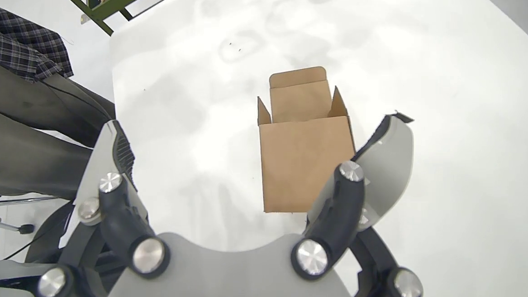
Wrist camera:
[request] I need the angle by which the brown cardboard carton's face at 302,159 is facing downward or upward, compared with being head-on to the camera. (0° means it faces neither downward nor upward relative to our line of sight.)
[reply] Upward by 1°
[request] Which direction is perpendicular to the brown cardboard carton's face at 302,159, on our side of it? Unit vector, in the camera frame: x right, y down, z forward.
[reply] [-0.18, -0.06, -0.98]
